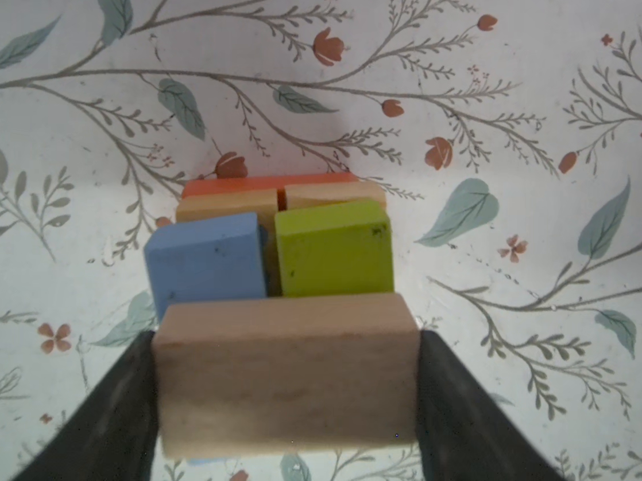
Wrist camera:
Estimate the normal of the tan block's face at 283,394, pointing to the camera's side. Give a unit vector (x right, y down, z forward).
(0.11, 0.40, -0.91)
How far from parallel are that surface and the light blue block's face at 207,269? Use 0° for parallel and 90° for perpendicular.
2°
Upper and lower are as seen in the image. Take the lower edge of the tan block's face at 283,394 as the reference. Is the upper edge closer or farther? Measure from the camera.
closer
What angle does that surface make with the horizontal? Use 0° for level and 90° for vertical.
2°
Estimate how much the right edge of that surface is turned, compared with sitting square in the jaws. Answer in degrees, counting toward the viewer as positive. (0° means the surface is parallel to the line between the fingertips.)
-2
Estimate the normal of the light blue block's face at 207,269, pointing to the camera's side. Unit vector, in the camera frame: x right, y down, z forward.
(0.14, 0.37, -0.92)
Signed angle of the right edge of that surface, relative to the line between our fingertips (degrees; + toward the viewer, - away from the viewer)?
-3
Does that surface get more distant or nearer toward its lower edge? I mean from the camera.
more distant
